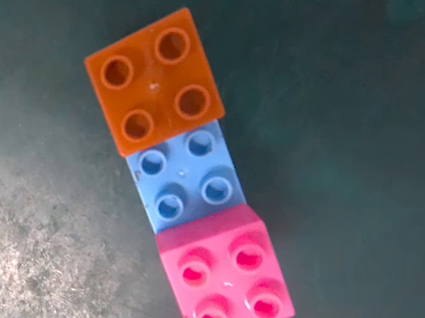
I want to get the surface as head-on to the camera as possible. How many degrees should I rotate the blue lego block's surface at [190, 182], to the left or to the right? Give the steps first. Normal (right, down, forward): x=0.21, y=0.12, z=-0.97
Result: Turn it 10 deg to the left.
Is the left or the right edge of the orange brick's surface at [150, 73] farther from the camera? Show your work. Normal (right, down, forward): x=0.26, y=0.15, z=-0.95
Result: The right edge.
